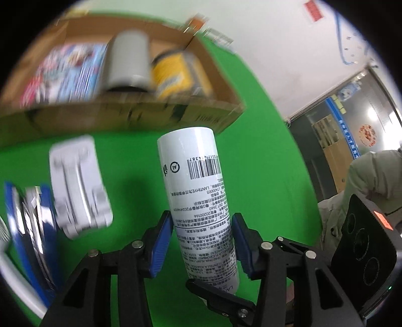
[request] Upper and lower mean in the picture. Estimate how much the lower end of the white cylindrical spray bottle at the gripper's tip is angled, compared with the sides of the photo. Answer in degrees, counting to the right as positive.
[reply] 12
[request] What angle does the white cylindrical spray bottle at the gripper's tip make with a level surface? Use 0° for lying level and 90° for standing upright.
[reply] 10°
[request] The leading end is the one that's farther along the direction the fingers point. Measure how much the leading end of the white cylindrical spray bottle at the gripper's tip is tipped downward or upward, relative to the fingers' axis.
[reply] 69° upward
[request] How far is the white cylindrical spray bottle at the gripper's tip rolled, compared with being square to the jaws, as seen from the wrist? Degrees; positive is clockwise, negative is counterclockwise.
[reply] -13
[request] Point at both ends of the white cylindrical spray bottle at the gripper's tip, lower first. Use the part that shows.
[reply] (220, 298) and (183, 128)
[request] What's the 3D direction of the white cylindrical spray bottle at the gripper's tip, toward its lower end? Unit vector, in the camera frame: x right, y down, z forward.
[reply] x=0.20, y=0.97, z=-0.15
